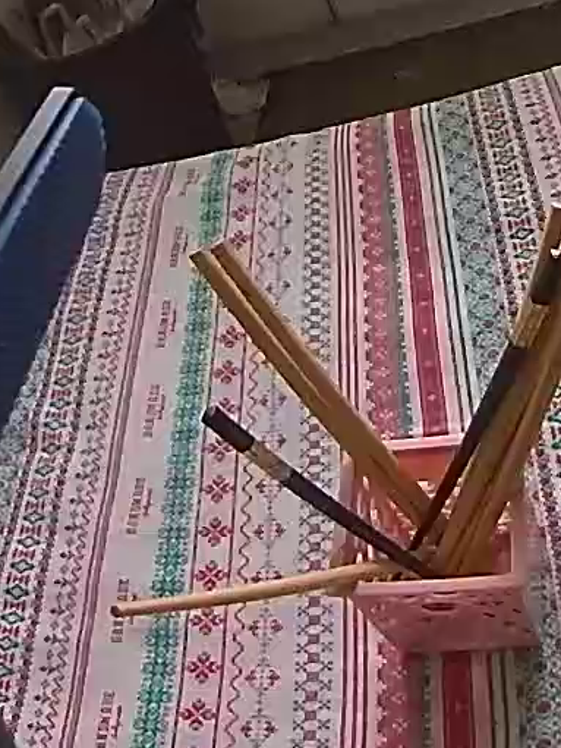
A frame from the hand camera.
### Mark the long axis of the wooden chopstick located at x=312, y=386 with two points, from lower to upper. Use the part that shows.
x=427, y=518 and x=204, y=246

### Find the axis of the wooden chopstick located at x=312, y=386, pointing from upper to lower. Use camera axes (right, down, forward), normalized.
[0.59, 0.78, 0.20]

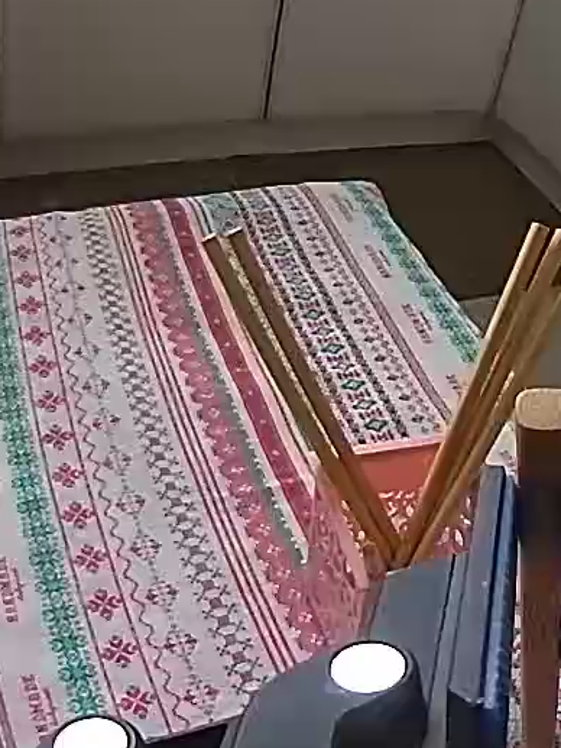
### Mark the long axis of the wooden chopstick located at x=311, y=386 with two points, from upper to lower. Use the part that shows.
x=235, y=228 and x=392, y=541

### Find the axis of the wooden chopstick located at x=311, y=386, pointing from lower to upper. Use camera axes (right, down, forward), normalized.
[-0.43, -0.85, -0.31]

